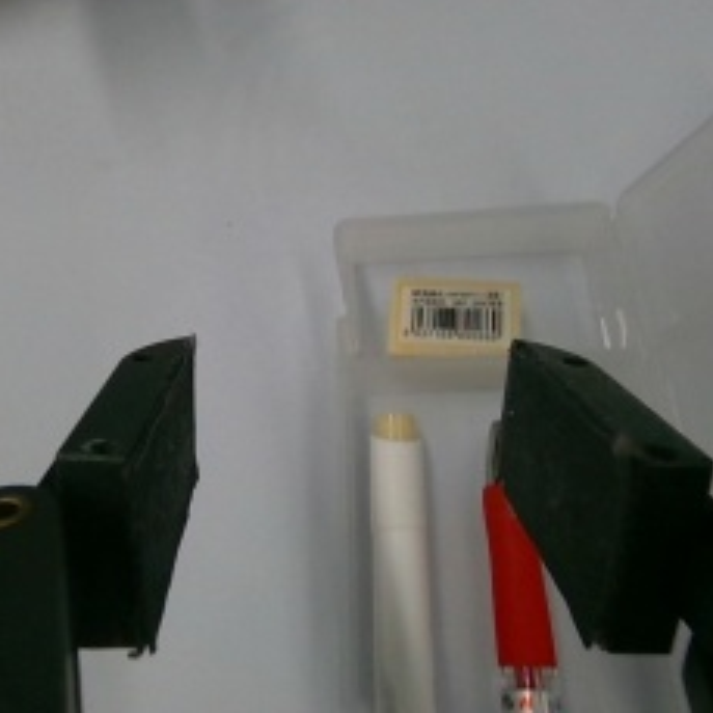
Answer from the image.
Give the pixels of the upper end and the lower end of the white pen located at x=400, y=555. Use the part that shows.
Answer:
x=396, y=415 and x=405, y=712
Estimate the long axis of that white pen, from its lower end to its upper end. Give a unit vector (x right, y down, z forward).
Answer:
[-0.02, -0.97, 0.24]
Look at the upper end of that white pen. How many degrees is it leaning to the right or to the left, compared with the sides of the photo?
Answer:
To the left by 2 degrees.
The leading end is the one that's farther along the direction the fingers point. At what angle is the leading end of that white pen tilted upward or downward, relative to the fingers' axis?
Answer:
Upward by 57 degrees.
